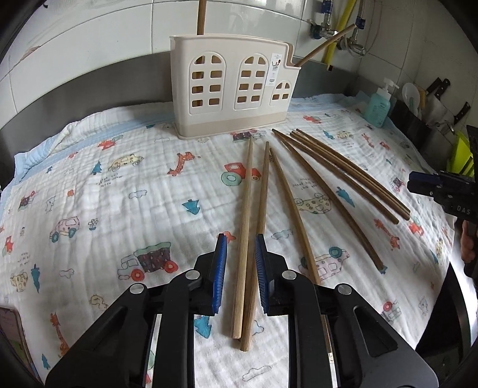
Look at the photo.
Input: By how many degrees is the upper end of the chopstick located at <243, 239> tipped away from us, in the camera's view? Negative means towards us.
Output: 36
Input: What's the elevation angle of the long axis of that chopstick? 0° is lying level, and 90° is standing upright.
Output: 0 degrees.
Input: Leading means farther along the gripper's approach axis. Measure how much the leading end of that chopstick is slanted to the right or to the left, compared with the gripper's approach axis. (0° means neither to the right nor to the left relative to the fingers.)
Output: Right by 6 degrees.
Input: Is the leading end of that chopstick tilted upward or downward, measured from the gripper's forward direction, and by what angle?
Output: Up by 35 degrees.
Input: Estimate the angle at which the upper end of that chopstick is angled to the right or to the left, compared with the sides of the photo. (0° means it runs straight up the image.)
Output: Right by 4 degrees.
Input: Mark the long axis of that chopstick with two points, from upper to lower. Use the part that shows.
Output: <251, 138> and <235, 338>
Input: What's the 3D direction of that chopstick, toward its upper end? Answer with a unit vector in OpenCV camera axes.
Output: x=0.08, y=-0.77, z=0.64
